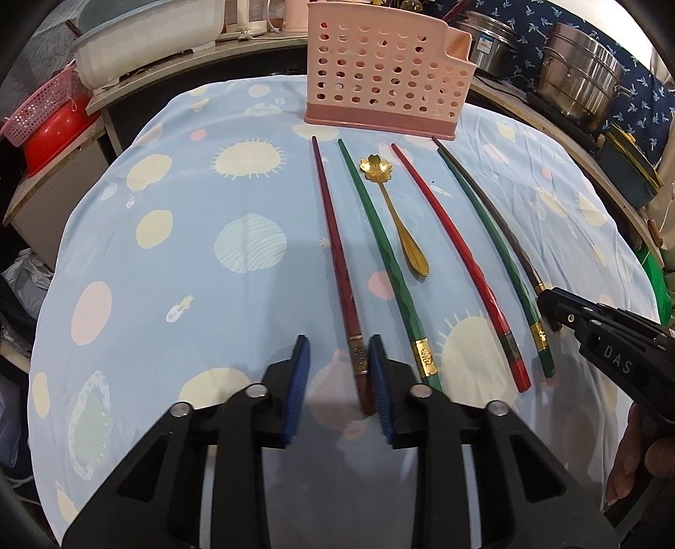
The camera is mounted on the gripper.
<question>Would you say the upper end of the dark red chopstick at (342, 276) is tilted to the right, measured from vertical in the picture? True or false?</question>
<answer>false</answer>
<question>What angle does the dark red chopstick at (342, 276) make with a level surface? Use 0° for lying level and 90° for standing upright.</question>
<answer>0 degrees</answer>
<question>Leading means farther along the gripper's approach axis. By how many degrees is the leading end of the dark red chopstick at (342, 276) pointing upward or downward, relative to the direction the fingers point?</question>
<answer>43 degrees upward</answer>
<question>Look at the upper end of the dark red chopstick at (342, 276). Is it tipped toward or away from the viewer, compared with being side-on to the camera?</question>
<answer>away from the viewer</answer>
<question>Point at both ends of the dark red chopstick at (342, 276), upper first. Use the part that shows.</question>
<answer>(313, 137) and (370, 415)</answer>
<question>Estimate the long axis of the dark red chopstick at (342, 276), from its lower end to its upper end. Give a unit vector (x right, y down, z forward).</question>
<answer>(-0.16, -0.85, 0.51)</answer>
